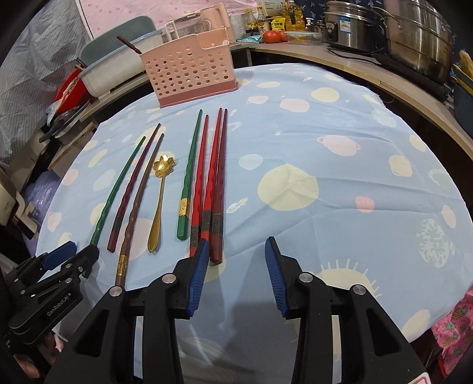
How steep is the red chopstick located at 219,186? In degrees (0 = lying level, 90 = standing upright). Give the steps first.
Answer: Ends: lower 215,264; upper 226,108
Axis, upper to lower (right, down, forward): [0.01, 0.76, -0.66]
Up: [-0.18, -0.62, -0.76]
Result: 1 degree
